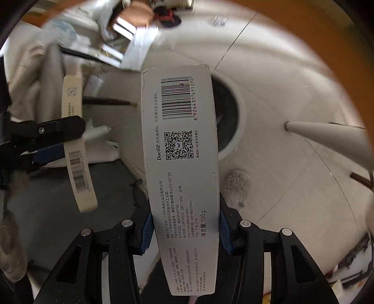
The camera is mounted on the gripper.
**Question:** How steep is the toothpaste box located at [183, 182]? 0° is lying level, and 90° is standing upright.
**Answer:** 12 deg.

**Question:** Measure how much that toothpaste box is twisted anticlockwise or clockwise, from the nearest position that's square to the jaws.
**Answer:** Anticlockwise by 4 deg.

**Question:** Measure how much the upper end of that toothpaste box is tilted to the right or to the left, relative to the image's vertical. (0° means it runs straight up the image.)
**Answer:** Left by 4 deg.

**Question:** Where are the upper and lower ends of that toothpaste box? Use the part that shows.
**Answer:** [175, 65] and [193, 296]

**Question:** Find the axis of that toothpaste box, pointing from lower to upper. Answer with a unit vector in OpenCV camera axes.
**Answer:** (-0.07, -1.00, -0.02)

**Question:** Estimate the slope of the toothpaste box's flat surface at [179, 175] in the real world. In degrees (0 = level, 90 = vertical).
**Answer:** 22 deg.

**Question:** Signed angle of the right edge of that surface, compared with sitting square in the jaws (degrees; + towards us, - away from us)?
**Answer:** -1

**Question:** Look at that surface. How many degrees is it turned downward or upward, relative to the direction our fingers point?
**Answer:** Up by 11 deg.

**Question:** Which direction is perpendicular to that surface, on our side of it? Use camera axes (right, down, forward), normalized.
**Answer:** (0.02, 0.02, -1.00)

